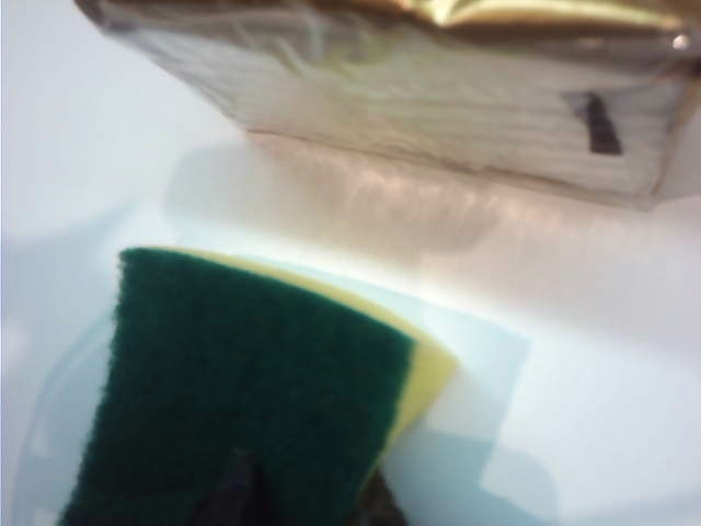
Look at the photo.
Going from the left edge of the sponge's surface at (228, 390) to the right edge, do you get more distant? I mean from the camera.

No.

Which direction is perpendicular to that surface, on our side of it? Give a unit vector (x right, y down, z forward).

x=-0.38, y=-0.21, z=-0.90

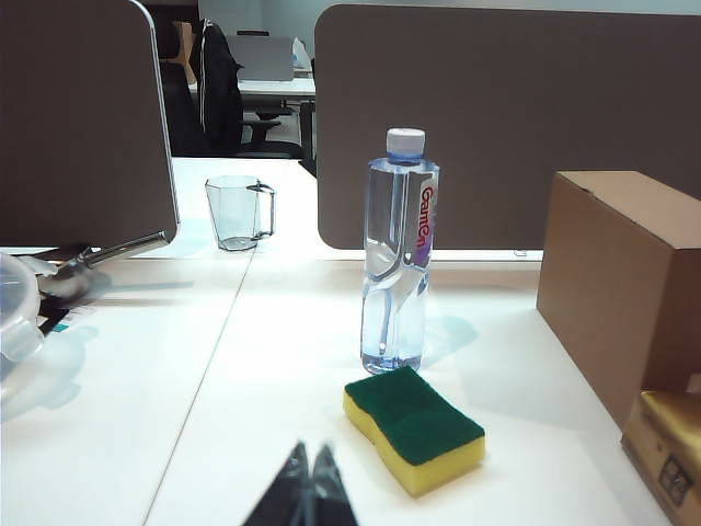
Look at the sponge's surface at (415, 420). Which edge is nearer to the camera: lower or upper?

Lower.

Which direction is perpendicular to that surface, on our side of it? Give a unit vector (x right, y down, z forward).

x=0.00, y=-0.92, z=-0.39

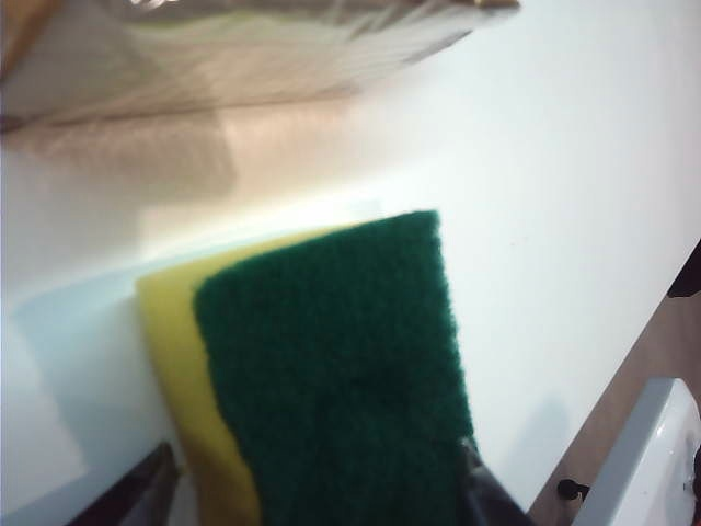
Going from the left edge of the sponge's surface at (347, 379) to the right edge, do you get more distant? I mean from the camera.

Yes.

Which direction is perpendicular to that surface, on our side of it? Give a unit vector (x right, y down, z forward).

x=0.53, y=-0.01, z=-0.85

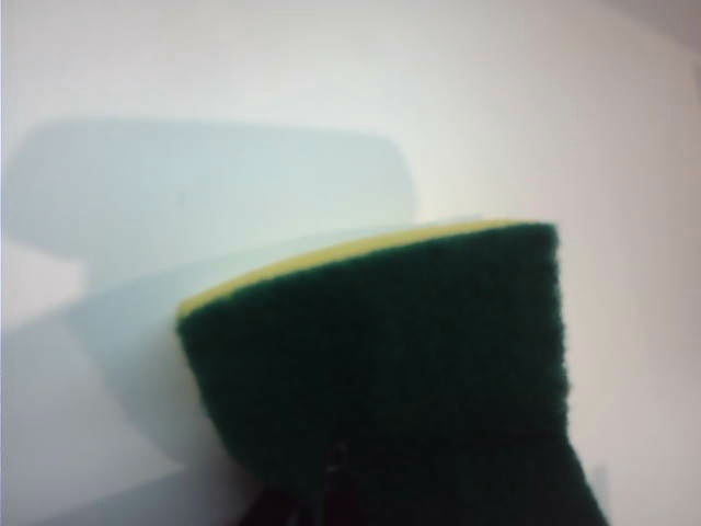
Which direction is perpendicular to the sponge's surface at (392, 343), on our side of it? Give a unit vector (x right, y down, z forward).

x=0.33, y=-0.12, z=-0.94

